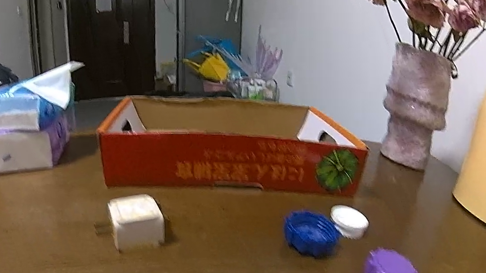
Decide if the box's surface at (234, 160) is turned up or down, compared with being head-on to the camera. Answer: Down
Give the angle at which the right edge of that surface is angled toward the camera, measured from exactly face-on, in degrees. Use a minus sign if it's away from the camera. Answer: -8
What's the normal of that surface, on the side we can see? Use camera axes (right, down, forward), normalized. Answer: (0.15, 0.33, -0.93)
